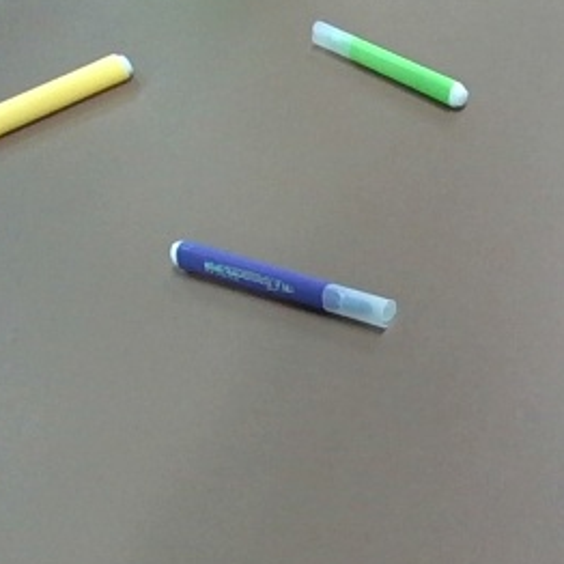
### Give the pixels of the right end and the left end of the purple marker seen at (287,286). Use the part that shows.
(394,317) and (170,251)

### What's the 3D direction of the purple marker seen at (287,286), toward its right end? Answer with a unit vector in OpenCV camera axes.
(0.81, 0.23, -0.54)

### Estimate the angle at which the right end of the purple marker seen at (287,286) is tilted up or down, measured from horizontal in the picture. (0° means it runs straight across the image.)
17° down

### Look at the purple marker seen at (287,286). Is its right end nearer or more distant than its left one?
nearer

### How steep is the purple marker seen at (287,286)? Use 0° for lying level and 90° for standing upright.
2°

